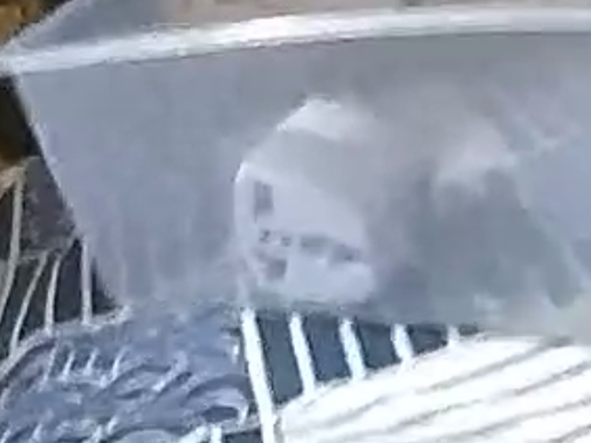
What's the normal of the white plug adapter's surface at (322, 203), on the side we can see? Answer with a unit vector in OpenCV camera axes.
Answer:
[-0.53, 0.58, -0.62]
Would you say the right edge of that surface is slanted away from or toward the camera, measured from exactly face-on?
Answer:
toward
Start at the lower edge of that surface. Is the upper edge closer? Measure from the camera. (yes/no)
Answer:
yes
